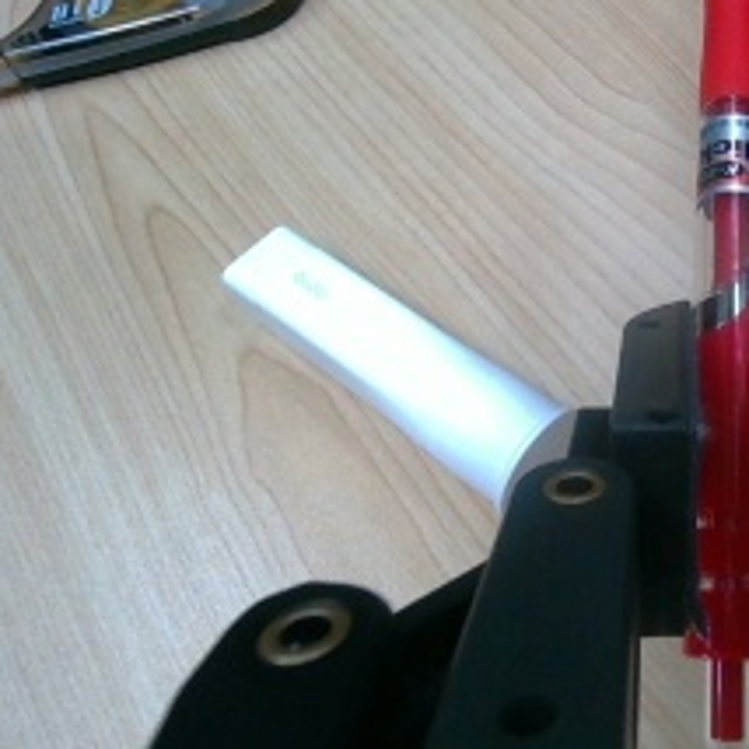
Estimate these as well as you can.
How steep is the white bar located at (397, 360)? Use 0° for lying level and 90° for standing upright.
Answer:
3 degrees.
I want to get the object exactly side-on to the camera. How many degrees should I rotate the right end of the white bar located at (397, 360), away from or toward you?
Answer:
Turn it 36 degrees away from me.
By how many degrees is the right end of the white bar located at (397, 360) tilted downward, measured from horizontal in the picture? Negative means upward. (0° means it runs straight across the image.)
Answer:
36
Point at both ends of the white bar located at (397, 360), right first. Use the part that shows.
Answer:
(534, 458) and (244, 250)
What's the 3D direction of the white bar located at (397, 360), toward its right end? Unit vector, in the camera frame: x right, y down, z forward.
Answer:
[0.64, 0.50, -0.58]
